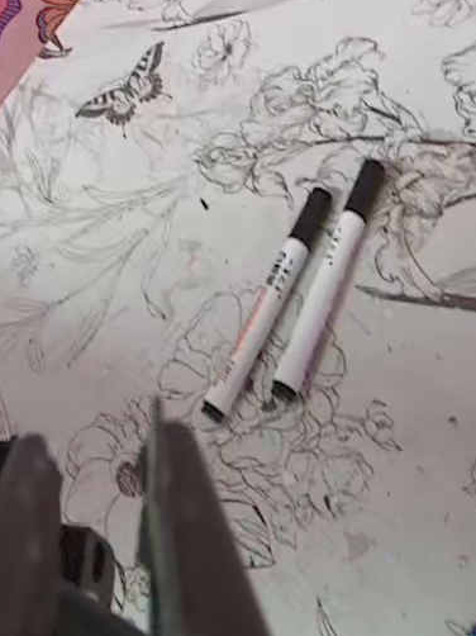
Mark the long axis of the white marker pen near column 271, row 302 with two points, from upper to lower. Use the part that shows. column 325, row 189 and column 214, row 420
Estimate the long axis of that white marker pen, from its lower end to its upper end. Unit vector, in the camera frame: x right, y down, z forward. x=0.48, y=-0.84, z=0.23
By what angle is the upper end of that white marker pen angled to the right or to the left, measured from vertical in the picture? 26° right
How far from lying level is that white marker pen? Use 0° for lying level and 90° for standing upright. 0°
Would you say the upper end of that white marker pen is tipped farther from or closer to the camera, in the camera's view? Farther
